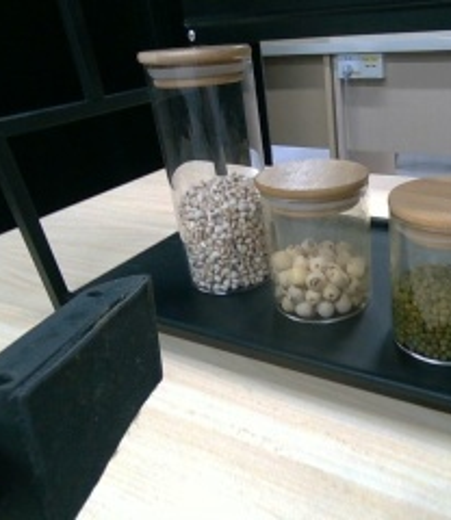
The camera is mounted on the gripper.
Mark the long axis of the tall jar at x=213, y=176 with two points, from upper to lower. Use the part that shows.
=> x=197, y=46 and x=228, y=293
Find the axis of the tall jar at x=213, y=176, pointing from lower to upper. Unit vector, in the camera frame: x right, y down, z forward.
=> [-0.11, -0.88, -0.45]
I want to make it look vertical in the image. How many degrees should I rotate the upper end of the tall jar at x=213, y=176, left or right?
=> turn it right by 7 degrees
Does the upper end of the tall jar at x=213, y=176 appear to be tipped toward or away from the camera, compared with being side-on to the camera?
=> toward
